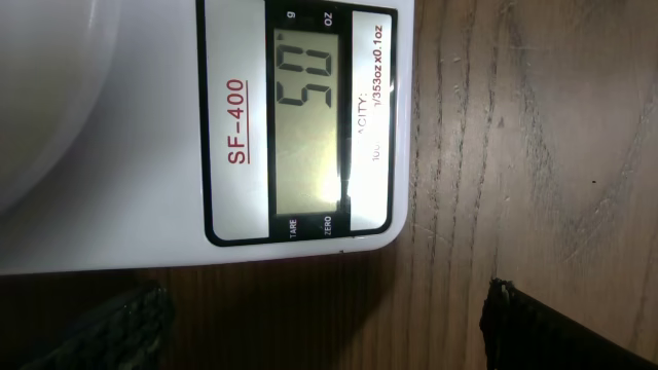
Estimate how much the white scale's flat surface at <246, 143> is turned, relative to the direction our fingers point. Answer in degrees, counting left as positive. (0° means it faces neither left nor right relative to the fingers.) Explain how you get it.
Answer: Normal (right, down, forward): (0.27, 0.12, -0.96)
Fingers: (0.01, -0.44, 0.90)
Result: -17
